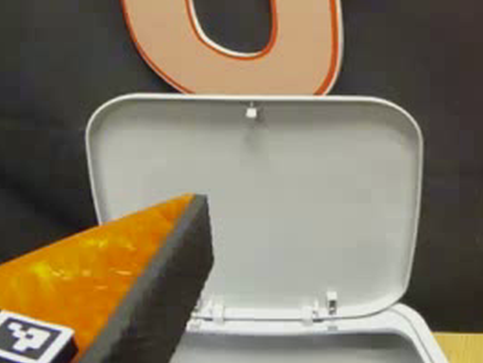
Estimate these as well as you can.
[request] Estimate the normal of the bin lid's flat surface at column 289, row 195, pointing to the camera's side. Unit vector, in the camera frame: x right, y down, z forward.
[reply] (-0.02, 0.49, -0.87)
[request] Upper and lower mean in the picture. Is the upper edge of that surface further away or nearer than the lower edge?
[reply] Nearer
